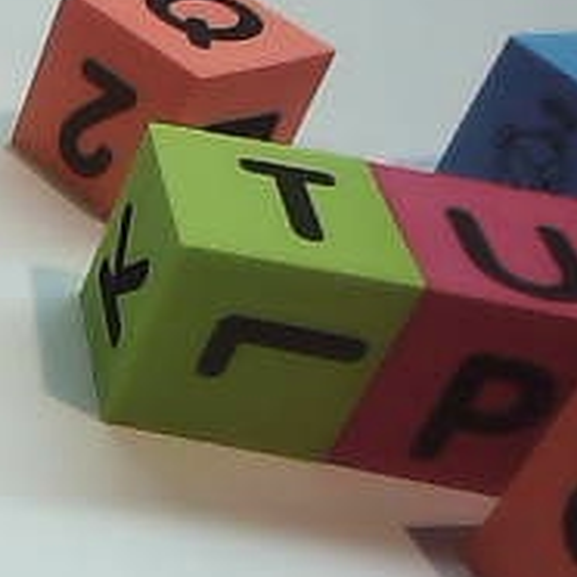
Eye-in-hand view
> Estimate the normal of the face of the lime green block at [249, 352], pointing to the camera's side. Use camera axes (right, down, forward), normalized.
(0.22, 0.58, -0.78)
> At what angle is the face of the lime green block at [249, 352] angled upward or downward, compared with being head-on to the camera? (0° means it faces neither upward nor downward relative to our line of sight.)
39 deg down.
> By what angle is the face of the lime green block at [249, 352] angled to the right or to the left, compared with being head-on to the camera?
14 deg right.
